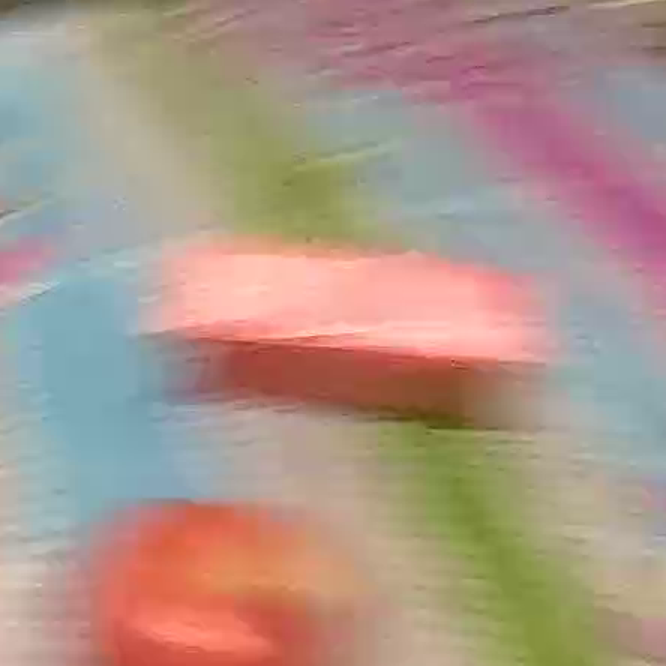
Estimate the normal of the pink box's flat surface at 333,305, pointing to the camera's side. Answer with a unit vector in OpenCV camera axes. [0.06, -0.73, -0.69]
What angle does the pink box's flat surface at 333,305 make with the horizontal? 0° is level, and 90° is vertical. 5°
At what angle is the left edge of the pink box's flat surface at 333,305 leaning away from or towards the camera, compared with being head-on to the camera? towards the camera by 5°
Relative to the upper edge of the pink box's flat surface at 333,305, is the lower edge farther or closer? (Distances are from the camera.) closer
